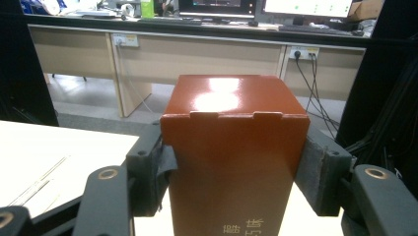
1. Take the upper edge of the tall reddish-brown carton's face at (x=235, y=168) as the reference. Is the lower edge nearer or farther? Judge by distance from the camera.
farther
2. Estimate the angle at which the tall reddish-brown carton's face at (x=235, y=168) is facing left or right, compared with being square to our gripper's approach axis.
right by 3°
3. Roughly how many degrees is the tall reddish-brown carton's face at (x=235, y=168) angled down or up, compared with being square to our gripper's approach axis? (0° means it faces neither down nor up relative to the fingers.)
down by 6°
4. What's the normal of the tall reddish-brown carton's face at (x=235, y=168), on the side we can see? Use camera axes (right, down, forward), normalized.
x=0.05, y=0.38, z=-0.92
